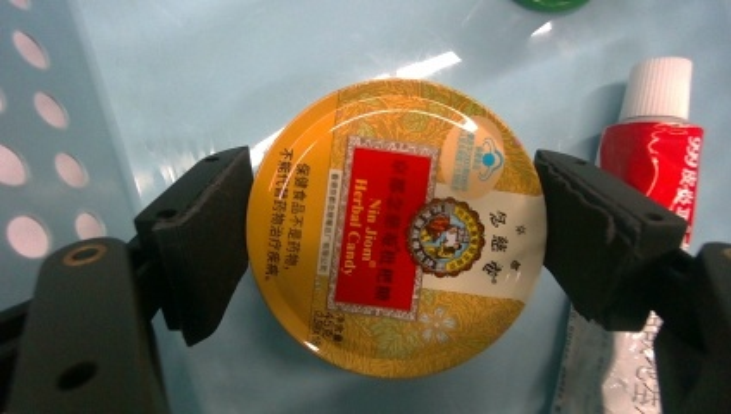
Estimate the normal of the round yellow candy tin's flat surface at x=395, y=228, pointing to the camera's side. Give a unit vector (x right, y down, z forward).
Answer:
x=0.01, y=0.02, z=-1.00
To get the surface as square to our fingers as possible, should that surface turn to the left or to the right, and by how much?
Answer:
Turn it 1° left.
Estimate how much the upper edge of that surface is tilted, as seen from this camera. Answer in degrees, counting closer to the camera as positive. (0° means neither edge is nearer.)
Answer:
4
